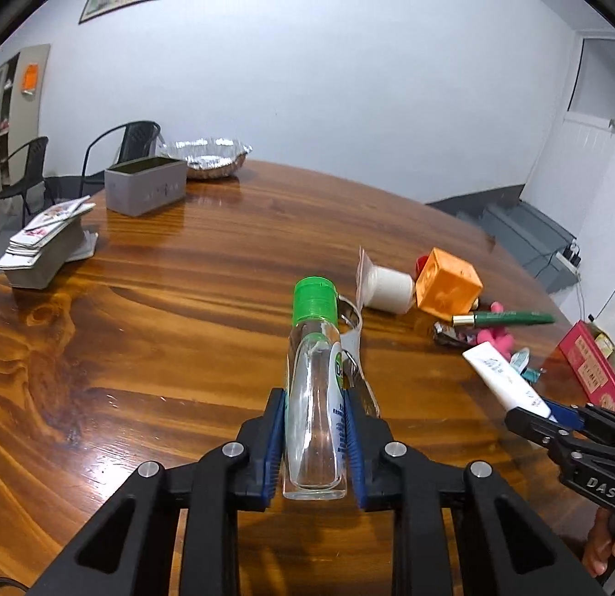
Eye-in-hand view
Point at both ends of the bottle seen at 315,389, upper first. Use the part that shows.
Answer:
318,277 and 313,500
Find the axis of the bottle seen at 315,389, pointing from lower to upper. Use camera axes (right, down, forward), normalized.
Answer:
(0.04, -0.73, 0.69)
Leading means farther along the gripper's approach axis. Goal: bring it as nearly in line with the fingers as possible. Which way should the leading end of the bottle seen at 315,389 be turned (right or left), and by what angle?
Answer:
Turn it 2° left.
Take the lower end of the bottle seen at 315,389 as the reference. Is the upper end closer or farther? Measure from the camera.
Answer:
Farther.
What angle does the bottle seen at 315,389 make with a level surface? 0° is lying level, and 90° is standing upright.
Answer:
9°.
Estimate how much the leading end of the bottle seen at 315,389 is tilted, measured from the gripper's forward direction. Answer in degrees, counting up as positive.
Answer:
36
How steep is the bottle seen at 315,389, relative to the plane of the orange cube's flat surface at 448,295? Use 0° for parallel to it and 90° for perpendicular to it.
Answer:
70°.
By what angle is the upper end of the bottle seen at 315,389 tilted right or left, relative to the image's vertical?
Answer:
1° right.
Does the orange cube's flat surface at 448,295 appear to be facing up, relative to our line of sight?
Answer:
No.
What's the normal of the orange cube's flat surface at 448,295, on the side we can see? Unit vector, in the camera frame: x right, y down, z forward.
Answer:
(-0.25, 0.49, -0.84)
